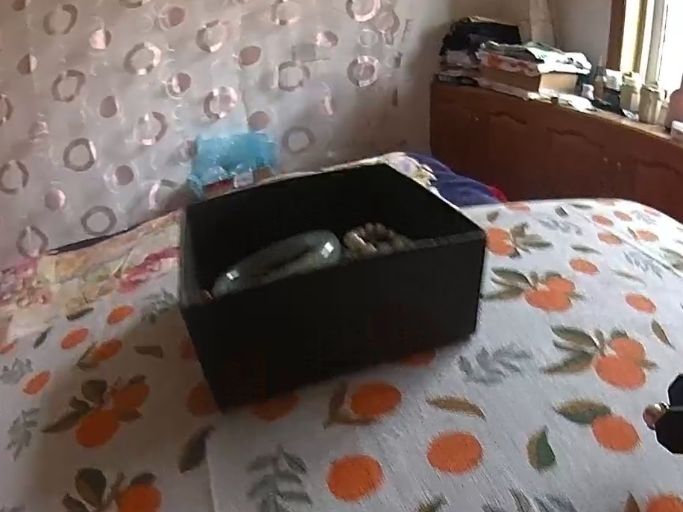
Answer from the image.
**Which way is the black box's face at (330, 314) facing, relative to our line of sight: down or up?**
down

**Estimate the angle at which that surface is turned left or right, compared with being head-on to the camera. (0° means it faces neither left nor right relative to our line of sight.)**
20° right

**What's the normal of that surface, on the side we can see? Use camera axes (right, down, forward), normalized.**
(0.30, 0.42, -0.86)

